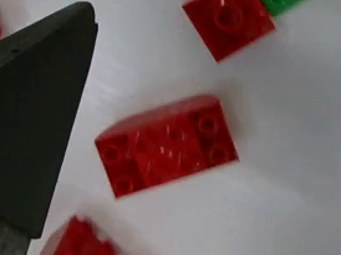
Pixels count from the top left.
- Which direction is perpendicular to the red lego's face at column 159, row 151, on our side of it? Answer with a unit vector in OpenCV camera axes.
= [-0.14, 0.36, -0.92]
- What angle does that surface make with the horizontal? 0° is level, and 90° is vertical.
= 4 deg.
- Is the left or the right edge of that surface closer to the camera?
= Right.
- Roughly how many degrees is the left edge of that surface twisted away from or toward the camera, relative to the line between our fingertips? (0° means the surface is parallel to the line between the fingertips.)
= 1 deg toward.
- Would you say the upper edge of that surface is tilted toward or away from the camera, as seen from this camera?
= Toward.
